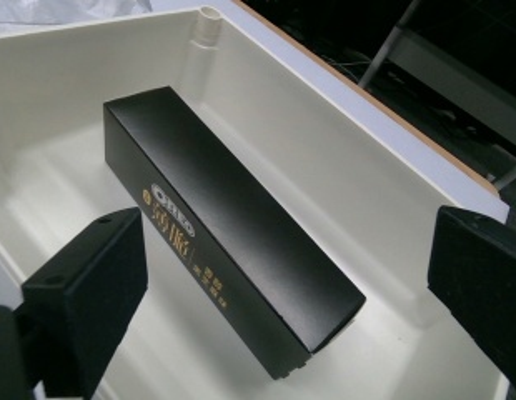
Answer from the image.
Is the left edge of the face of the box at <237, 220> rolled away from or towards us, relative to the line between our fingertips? towards
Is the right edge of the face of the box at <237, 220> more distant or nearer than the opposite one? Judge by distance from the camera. more distant
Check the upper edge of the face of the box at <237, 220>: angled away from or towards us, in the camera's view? away
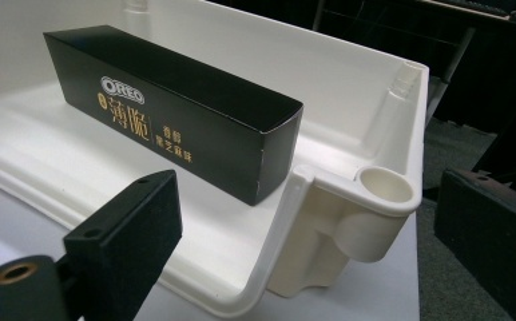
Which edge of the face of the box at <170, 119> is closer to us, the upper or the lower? upper
